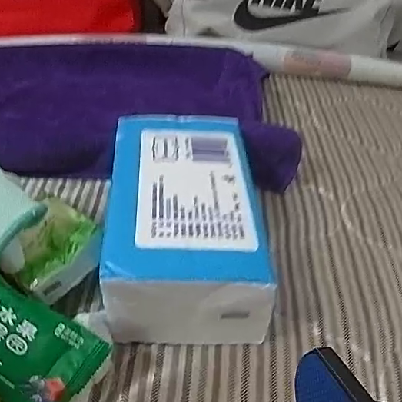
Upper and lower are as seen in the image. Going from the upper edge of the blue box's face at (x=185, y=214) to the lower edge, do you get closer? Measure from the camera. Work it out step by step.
Normal (right, down, forward): x=0.08, y=-0.77, z=-0.64
Result: yes
